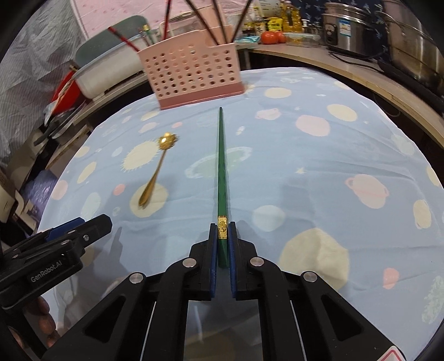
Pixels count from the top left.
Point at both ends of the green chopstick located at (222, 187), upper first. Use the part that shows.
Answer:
(221, 107) and (223, 267)
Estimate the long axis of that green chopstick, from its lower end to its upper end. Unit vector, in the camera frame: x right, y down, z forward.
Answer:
[-0.01, -0.73, 0.69]
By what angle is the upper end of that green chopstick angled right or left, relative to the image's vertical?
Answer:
1° left
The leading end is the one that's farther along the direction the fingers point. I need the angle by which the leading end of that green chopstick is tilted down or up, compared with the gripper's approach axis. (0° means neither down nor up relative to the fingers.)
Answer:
34° up
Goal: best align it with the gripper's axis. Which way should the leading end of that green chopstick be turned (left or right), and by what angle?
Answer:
turn it 1° right
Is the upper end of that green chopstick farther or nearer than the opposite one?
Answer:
farther
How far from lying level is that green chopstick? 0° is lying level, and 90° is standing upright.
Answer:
2°
